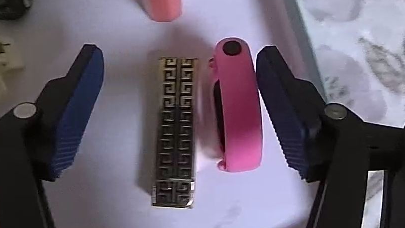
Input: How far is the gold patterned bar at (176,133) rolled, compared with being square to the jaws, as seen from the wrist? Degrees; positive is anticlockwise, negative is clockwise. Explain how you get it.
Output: Ends: upper (181,57); lower (170,207)
Axis, lower to upper (right, down, forward): x=0.05, y=-1.00, z=0.05
Fingers: x=-0.07, y=-0.66, z=0.74
Result: -6
